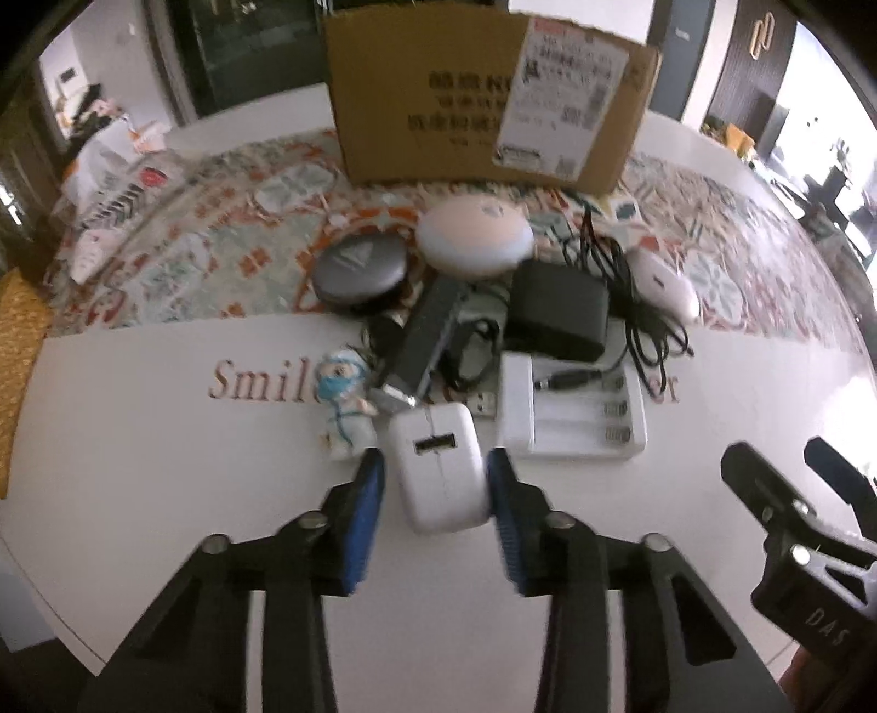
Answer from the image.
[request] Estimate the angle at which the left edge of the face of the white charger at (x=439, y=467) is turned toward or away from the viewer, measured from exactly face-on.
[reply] 0 degrees
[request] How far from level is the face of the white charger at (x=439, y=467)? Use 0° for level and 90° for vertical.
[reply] 9 degrees
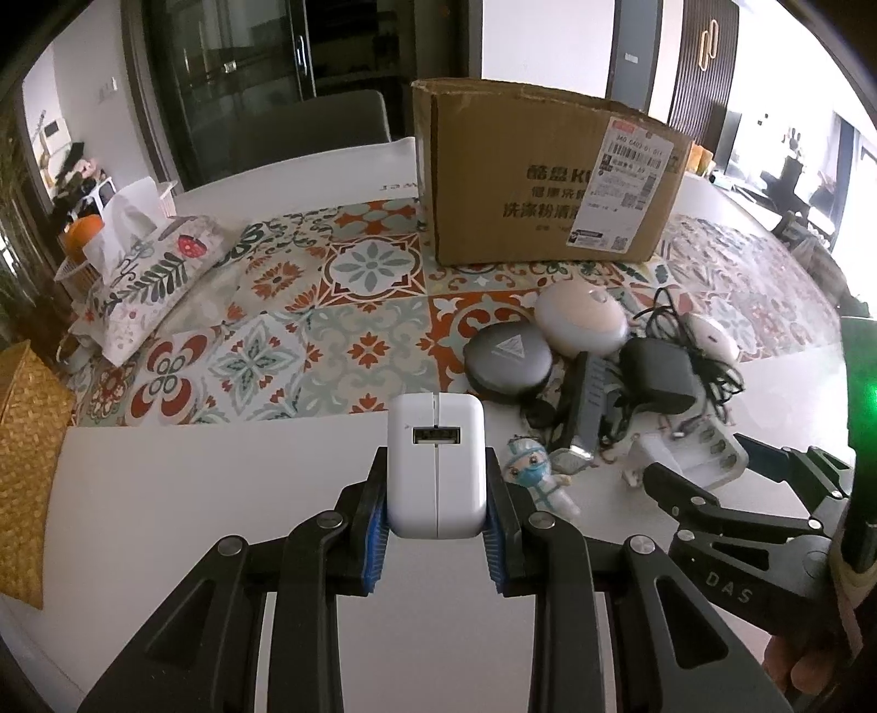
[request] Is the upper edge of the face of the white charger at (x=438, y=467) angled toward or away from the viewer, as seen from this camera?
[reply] away from the viewer
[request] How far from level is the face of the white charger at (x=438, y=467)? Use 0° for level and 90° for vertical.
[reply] 10 degrees
